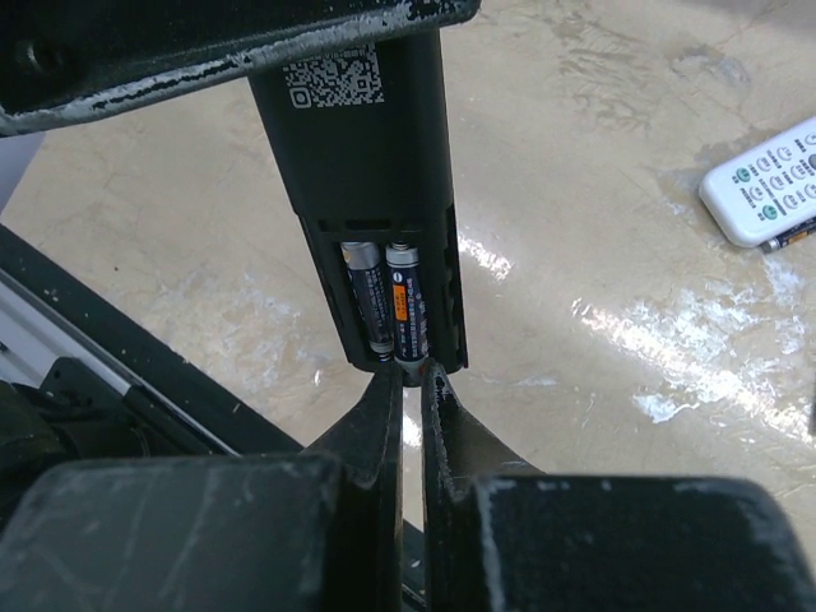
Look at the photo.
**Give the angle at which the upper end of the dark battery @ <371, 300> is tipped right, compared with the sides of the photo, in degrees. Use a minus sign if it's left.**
-13

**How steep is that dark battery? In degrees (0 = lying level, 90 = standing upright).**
52°.

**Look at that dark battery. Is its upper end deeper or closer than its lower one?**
Closer.

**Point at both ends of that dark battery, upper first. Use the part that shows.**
<357, 239> and <384, 360>

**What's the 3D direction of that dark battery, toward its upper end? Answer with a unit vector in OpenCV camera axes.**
(-0.11, -0.72, -0.68)

